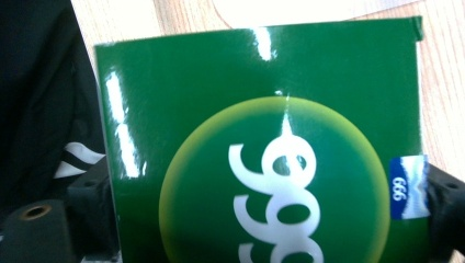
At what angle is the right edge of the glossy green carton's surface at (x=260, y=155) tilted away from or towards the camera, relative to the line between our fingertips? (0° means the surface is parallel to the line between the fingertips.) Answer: 0°
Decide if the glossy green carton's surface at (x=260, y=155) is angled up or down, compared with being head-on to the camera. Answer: down
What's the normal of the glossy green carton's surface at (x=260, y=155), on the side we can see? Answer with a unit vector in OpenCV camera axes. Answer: (0.00, 0.07, -1.00)
